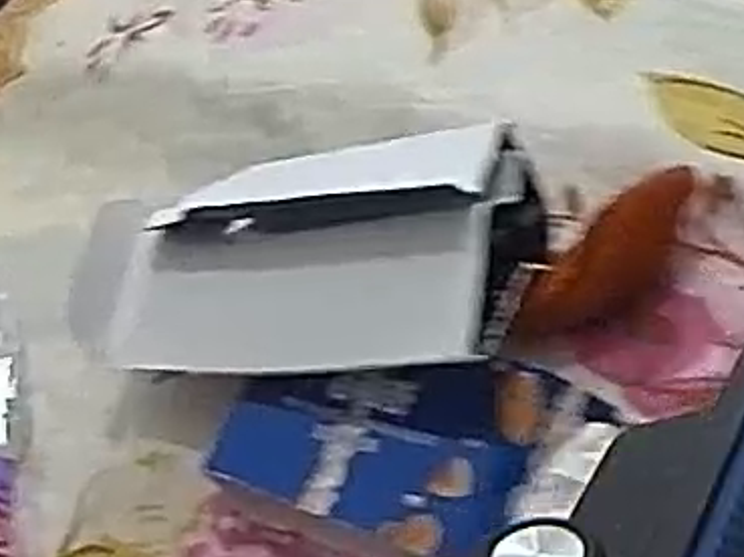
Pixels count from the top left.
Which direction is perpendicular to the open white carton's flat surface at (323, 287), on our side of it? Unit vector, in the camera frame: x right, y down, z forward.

(-0.66, -0.35, -0.66)

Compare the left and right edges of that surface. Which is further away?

the left edge

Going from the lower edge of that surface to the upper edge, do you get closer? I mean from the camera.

no

